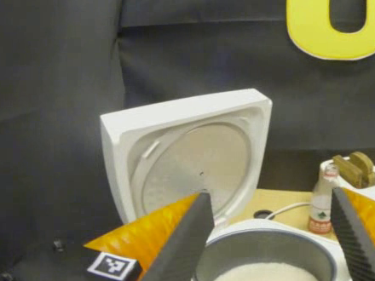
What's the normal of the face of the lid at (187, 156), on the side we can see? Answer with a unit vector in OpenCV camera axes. (0.65, 0.43, -0.63)
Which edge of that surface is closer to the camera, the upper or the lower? The upper edge.
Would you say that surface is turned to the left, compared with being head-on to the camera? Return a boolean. False
